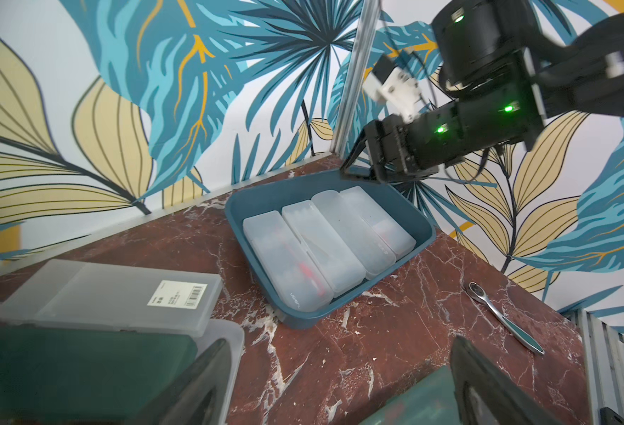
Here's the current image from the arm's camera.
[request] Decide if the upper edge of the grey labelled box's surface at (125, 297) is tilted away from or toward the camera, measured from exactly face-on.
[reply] Away.
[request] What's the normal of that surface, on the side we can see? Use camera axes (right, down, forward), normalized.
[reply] (0.07, -0.74, -0.67)
